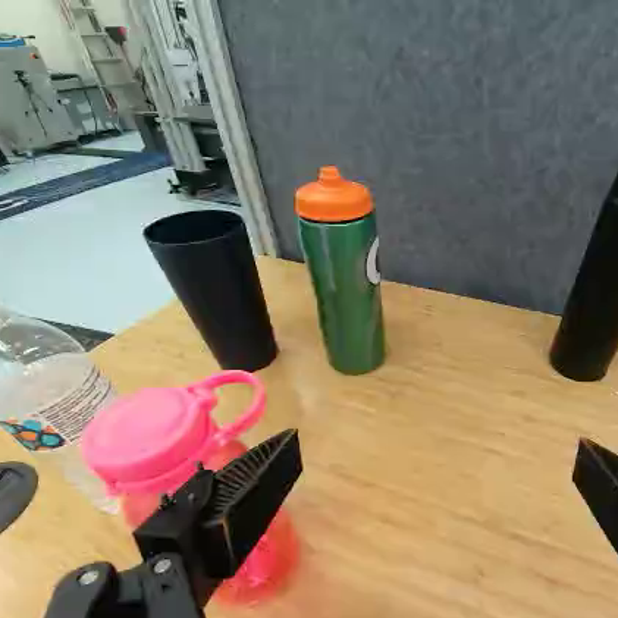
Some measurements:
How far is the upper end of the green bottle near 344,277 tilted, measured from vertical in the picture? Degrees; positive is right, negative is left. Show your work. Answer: Ends: upper 329,166; lower 357,374
Result: -8
